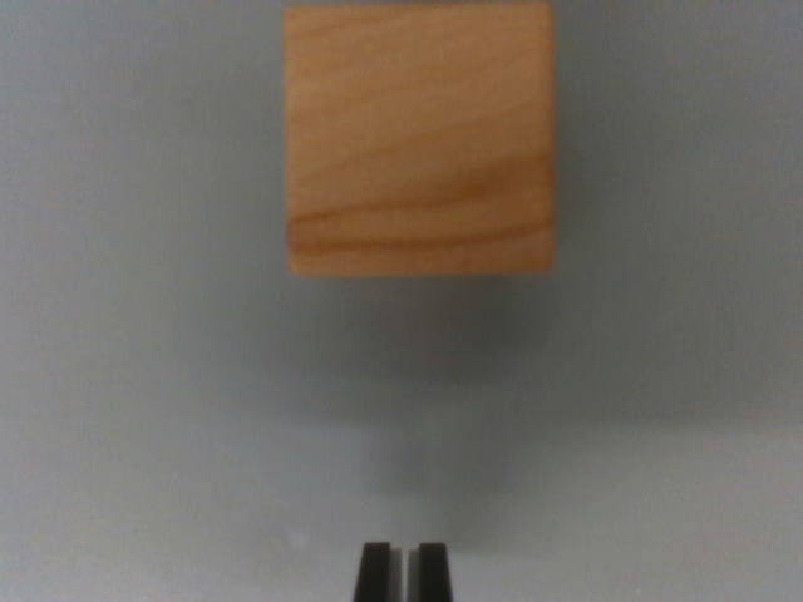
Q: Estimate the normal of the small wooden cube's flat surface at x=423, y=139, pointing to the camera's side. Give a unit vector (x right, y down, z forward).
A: x=-0.01, y=0.07, z=-1.00
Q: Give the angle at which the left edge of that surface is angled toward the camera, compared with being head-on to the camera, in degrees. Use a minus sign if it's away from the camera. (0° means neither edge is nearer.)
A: 1
